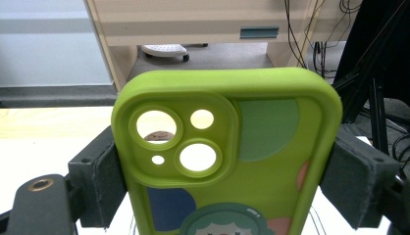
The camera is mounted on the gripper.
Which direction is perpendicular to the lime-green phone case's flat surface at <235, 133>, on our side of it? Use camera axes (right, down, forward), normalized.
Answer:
[0.03, 0.42, -0.91]
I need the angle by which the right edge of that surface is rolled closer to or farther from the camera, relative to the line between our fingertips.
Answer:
1° farther.
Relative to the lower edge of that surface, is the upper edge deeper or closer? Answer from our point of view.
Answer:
Closer.
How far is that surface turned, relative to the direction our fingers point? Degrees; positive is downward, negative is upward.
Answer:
7
